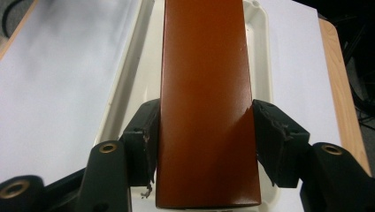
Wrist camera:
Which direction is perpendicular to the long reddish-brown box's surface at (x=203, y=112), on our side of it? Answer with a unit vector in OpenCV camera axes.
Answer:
x=0.06, y=-0.25, z=-0.97
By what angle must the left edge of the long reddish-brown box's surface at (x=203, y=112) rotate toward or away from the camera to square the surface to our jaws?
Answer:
turn it away from the camera by 3 deg
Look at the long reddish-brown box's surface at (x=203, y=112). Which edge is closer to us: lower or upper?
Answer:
the lower edge
